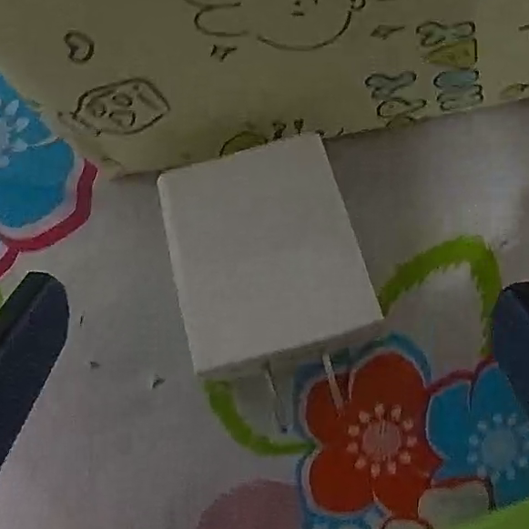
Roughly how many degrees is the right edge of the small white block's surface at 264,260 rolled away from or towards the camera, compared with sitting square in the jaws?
6° towards the camera
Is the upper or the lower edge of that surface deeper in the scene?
The upper edge
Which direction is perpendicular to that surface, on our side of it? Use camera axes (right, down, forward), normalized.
(-0.10, -0.26, -0.96)
